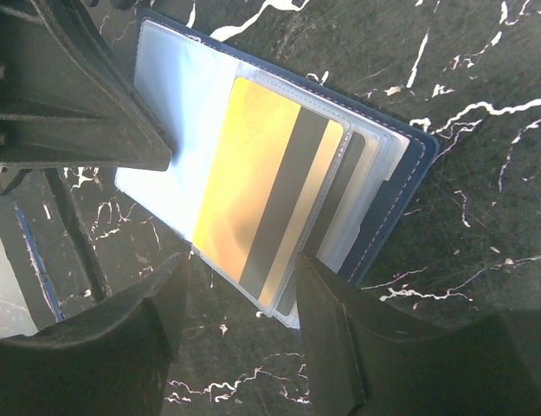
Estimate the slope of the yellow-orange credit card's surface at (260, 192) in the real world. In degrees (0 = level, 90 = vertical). 3 degrees
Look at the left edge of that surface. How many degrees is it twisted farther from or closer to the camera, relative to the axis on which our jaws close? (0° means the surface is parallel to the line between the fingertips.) farther from the camera by 39 degrees
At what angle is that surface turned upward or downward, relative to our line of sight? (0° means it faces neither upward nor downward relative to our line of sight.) downward by 11 degrees
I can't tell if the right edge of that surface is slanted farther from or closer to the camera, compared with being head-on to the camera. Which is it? closer to the camera
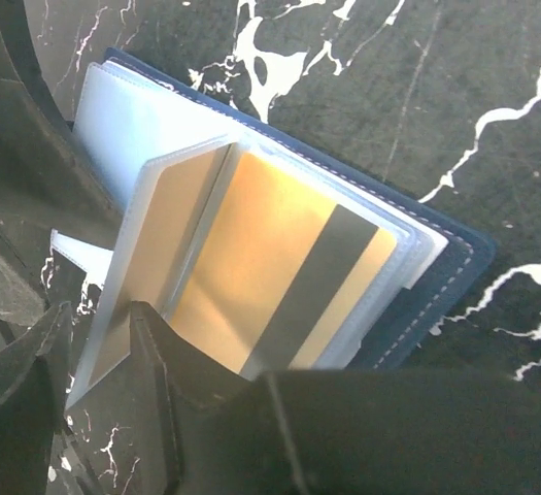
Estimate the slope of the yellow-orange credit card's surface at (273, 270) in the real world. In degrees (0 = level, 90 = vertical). 1 degree
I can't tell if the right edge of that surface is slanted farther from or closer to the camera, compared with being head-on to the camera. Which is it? closer to the camera
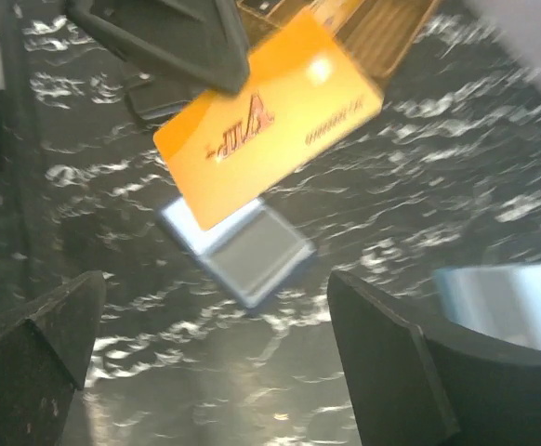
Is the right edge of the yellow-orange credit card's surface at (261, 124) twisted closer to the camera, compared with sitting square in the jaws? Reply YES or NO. YES
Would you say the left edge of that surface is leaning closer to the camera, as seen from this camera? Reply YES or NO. NO
